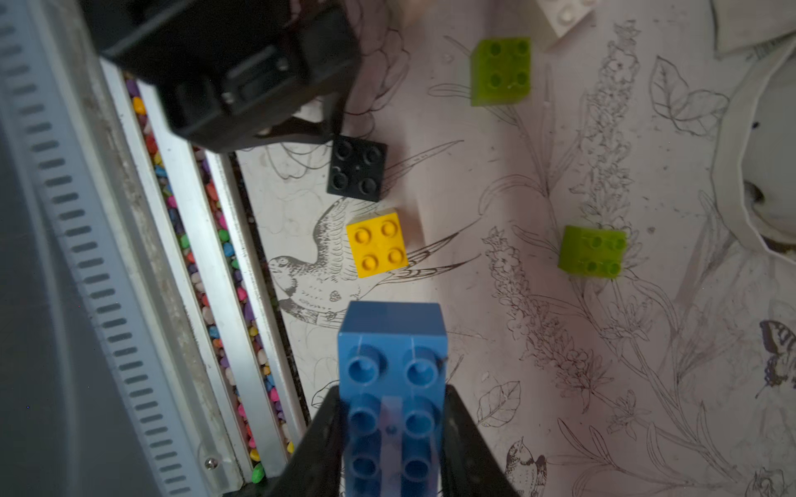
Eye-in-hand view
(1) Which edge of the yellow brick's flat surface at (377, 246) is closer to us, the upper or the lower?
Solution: upper
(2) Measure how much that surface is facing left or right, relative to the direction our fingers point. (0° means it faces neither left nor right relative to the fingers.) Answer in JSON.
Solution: {"direction": "right", "degrees": 2}
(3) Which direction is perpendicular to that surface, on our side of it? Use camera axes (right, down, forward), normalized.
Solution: [0.05, 0.17, -0.98]
